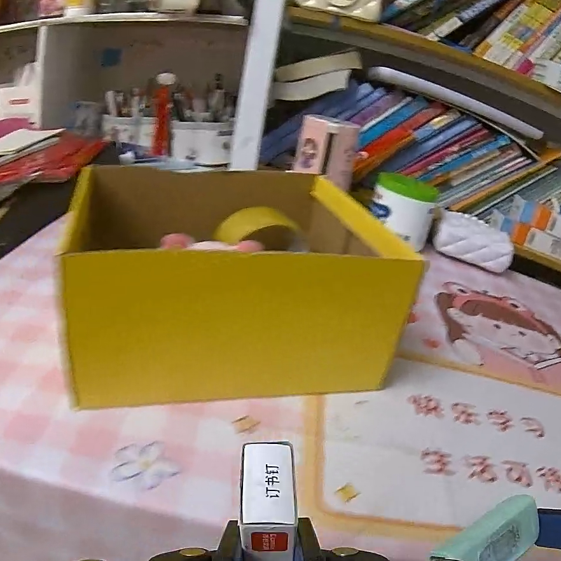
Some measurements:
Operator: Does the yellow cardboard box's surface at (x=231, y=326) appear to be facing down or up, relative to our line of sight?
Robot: Down.
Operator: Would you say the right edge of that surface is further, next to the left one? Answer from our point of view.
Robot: Yes.
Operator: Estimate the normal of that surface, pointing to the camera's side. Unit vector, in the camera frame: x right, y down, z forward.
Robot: (0.28, 0.48, -0.84)
